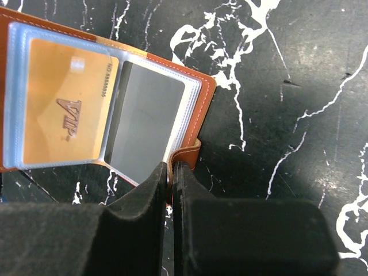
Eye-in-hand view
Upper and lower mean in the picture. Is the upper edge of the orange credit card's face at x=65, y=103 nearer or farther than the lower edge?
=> Nearer.
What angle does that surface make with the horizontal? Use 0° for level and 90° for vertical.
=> 78 deg.
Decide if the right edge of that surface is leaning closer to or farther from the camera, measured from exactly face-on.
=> Farther.
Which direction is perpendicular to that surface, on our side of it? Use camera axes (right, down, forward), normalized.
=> [0.73, 0.41, -0.54]
